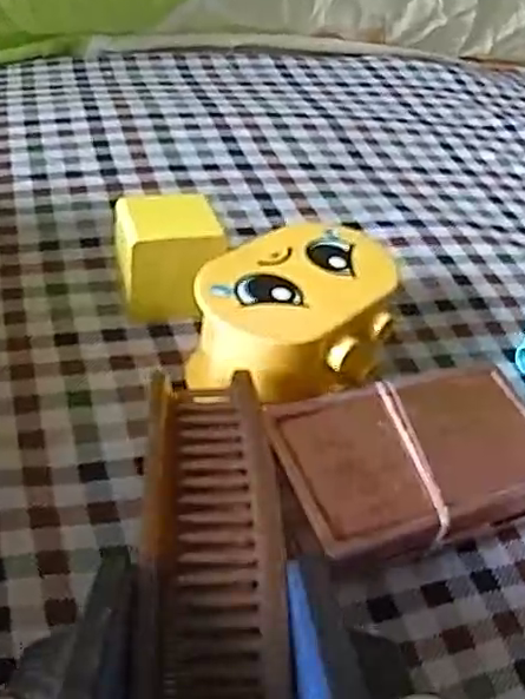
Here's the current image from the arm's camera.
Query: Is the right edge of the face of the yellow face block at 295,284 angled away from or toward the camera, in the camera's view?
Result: Away
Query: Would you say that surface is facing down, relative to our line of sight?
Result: Nope
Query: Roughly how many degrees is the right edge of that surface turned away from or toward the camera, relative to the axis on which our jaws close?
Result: 5 degrees away
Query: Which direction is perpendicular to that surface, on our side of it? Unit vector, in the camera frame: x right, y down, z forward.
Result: x=0.15, y=-0.74, z=-0.66
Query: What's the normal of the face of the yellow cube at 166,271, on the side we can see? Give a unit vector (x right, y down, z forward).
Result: x=0.26, y=0.59, z=-0.77
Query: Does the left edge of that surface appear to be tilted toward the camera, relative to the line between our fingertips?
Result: Yep
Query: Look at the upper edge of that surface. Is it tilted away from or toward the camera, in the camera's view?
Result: Toward
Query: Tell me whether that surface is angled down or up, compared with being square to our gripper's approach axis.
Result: Down
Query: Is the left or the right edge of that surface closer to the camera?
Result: Left
